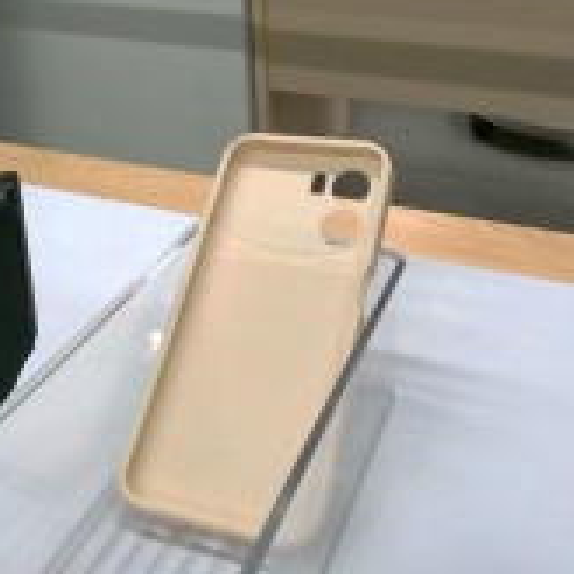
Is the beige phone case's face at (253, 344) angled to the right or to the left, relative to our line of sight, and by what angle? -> To the left by 13 degrees
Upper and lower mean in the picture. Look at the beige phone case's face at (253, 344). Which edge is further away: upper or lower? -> The upper edge
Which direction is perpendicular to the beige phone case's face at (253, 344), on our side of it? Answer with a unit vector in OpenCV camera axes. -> [-0.18, -0.42, -0.89]
